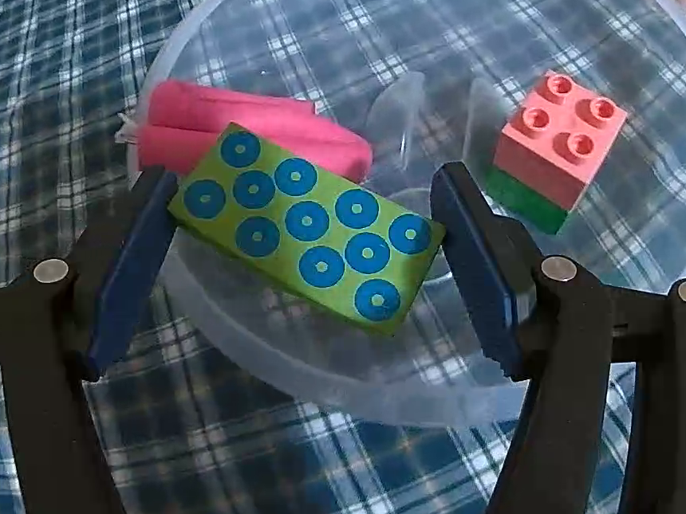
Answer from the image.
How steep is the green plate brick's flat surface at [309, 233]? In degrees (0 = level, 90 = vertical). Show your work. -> Normal (right, down, forward): x=0.04, y=-0.25, z=-0.97
Up: x=-0.11, y=-0.36, z=-0.92
Result: 11 degrees
